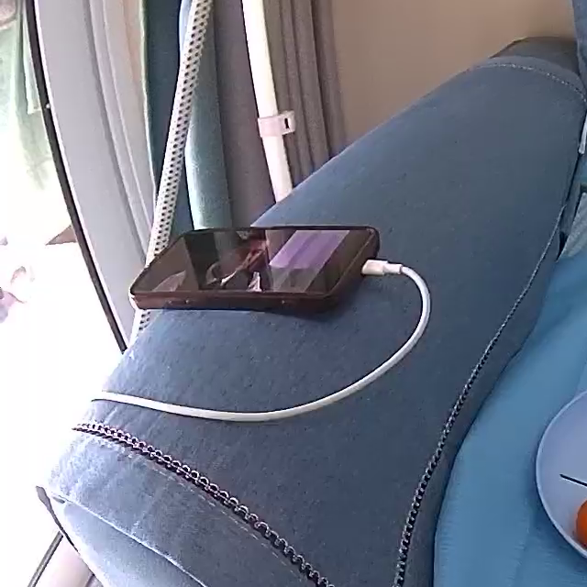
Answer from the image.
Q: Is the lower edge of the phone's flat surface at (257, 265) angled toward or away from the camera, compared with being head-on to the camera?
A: Toward the camera
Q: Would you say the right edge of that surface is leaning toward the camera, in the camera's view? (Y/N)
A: Y
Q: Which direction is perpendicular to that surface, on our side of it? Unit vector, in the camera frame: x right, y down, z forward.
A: [-0.23, -0.82, -0.53]
